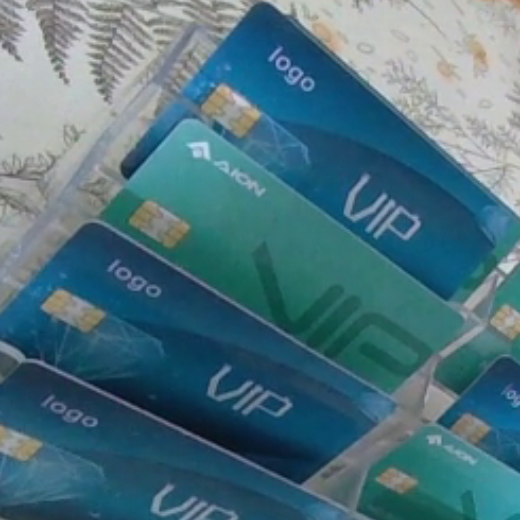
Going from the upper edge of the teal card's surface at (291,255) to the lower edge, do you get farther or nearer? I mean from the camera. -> Farther.
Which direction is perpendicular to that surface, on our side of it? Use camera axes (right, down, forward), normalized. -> x=-0.03, y=0.45, z=-0.89
